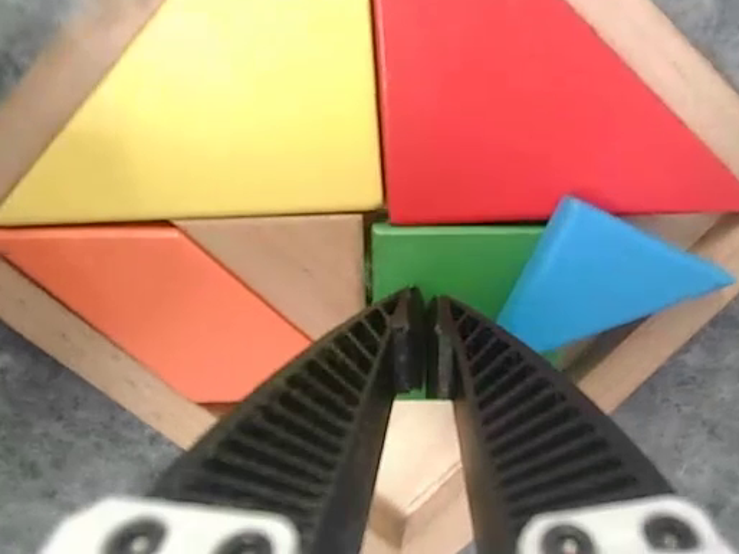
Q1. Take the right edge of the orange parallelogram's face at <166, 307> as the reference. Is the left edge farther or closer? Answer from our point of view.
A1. Farther

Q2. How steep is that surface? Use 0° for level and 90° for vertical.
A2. 2 degrees

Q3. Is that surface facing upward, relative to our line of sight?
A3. No

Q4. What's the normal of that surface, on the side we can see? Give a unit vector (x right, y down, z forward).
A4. (-0.10, 0.38, -0.92)

